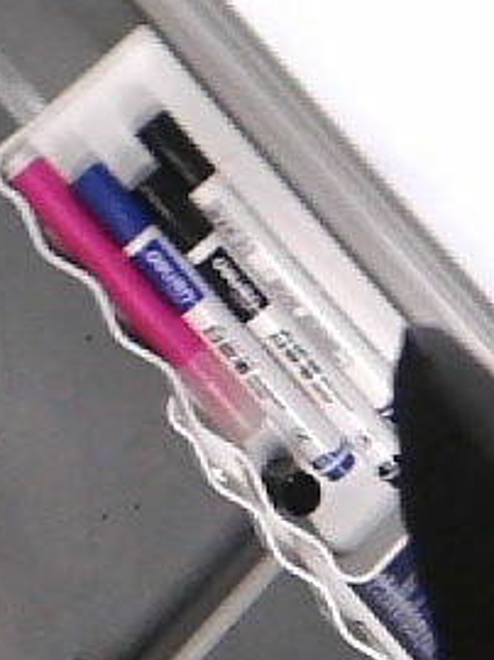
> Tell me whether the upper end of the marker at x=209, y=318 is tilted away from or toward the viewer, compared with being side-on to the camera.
toward
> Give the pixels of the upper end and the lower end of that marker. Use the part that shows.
x=82, y=171 and x=345, y=475
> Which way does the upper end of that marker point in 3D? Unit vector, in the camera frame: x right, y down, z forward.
(-0.65, -0.74, -0.19)
